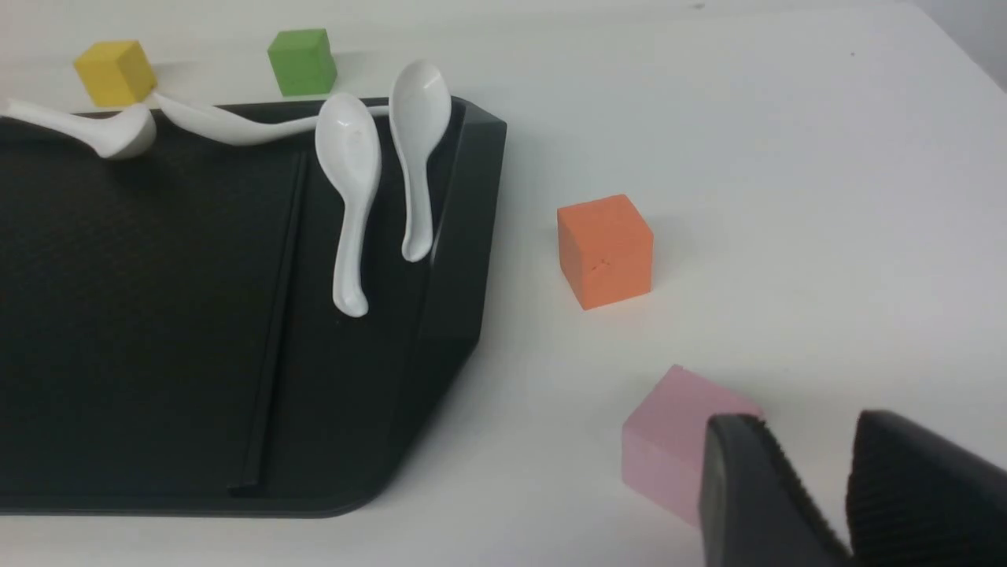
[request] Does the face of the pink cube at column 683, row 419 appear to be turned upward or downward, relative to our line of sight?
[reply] Up.
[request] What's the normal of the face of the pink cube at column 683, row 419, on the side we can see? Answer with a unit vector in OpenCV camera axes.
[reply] [-0.16, -0.75, -0.64]
